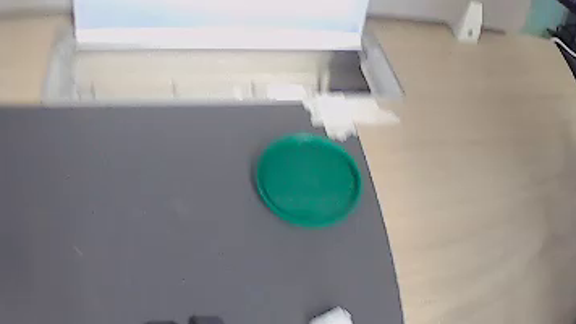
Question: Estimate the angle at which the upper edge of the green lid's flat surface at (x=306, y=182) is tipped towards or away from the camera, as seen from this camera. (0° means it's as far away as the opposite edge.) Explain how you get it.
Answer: Normal (right, down, forward): [0.21, -0.59, -0.78]
Result: 35 deg away from the camera

